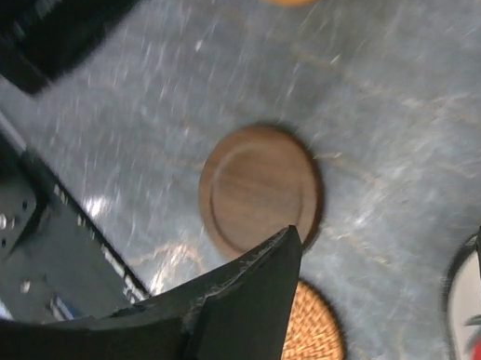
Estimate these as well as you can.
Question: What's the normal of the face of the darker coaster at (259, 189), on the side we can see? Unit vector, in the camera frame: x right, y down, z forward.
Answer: [-0.65, -0.02, -0.76]

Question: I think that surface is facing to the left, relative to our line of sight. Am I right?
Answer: yes

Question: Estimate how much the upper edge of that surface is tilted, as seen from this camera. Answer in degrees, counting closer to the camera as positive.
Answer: 0

